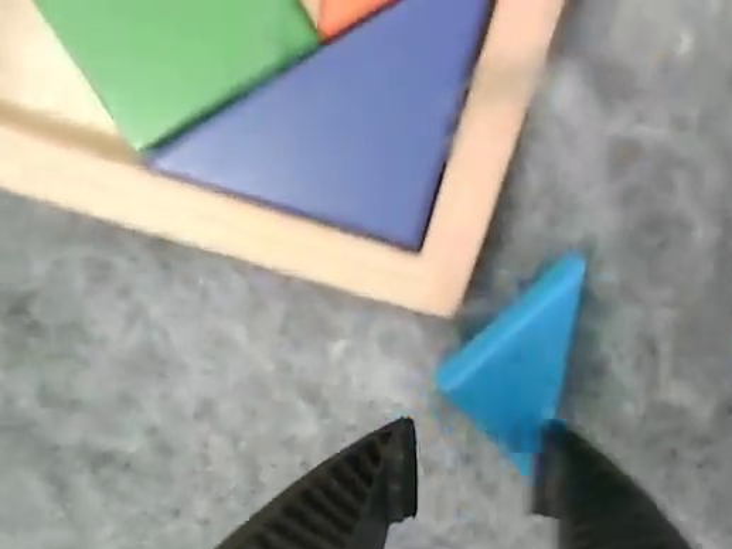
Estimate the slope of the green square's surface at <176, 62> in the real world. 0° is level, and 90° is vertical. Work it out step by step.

Normal (right, down, forward): [-0.15, 0.23, -0.96]
Up: [-0.17, 0.24, -0.96]
Result: 1 degree

